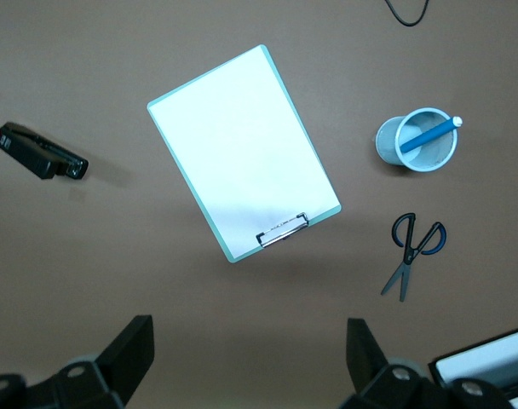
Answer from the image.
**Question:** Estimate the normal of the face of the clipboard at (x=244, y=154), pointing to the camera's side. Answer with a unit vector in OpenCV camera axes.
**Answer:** (-0.05, 0.14, -0.99)

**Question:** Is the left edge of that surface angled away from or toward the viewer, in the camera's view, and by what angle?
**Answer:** 5 degrees away from the viewer

